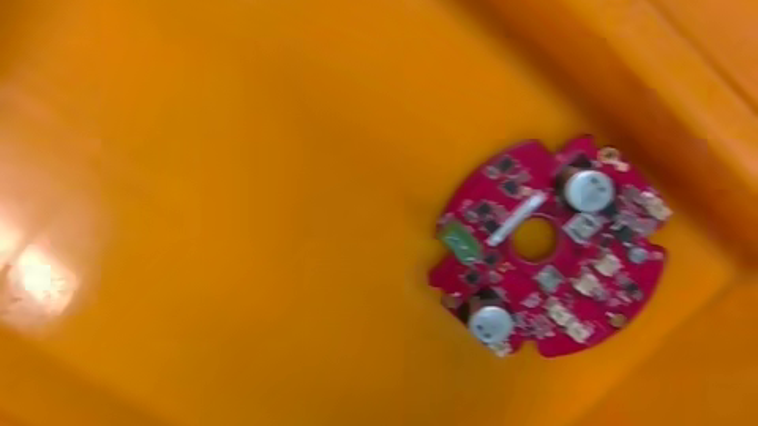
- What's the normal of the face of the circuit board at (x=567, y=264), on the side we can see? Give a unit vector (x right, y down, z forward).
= [-0.04, 0.26, -0.96]
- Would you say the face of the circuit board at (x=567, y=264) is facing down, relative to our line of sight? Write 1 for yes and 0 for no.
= 1
